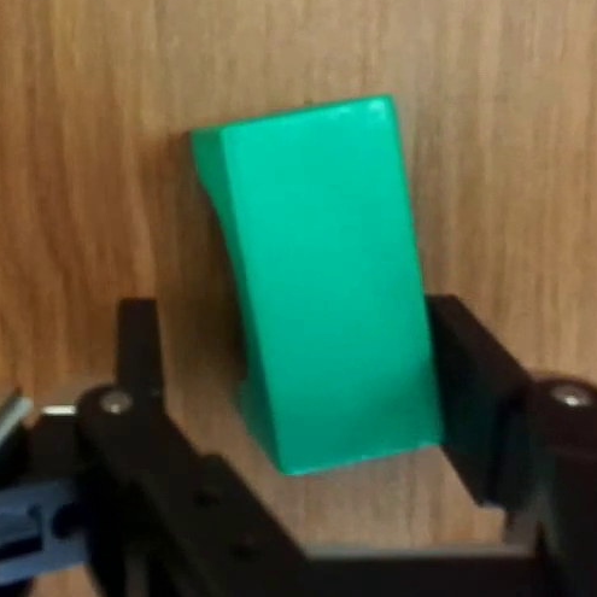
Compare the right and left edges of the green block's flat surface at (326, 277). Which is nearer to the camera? Left
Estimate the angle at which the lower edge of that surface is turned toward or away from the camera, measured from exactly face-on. Away by 6 deg
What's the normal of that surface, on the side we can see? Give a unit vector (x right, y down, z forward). (0.21, 0.13, -0.97)
